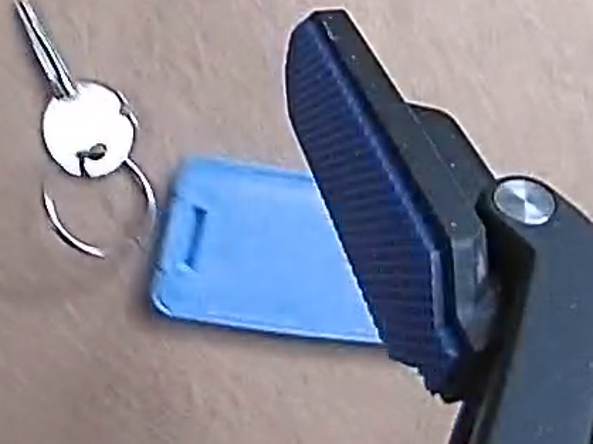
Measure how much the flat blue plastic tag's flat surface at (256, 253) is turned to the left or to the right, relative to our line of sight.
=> Right by 7°.
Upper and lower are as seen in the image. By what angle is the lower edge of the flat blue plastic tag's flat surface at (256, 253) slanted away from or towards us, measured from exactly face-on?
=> Away by 6°.
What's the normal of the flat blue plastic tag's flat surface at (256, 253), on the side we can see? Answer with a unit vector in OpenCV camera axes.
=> (0.17, 0.07, -0.98)
